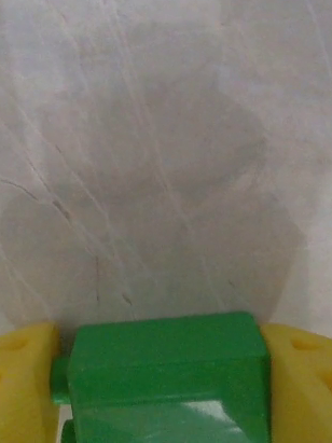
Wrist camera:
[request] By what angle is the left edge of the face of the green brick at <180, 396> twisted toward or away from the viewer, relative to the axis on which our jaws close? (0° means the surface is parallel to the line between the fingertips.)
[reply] 1° away
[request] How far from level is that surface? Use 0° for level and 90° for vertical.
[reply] 4°
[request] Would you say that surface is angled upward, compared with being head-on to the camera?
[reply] nope
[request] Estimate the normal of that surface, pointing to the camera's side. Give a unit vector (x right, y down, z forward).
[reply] x=0.00, y=0.33, z=-0.94
